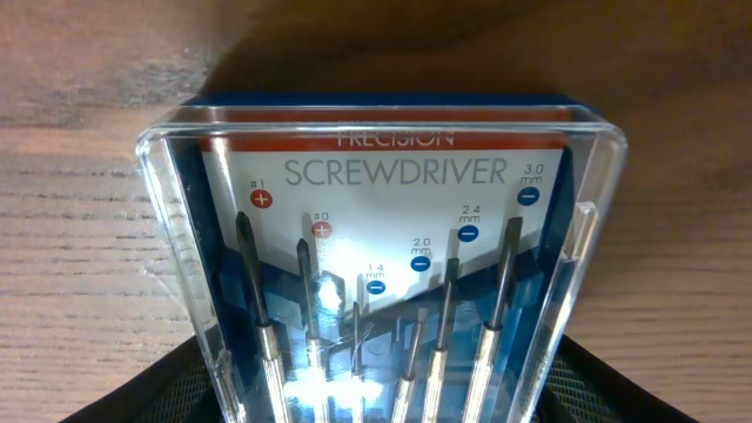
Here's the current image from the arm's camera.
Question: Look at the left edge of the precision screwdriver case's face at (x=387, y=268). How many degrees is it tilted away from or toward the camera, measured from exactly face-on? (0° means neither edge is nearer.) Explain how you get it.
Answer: Normal (right, down, forward): x=0.05, y=0.45, z=-0.89
Result: 5° toward the camera

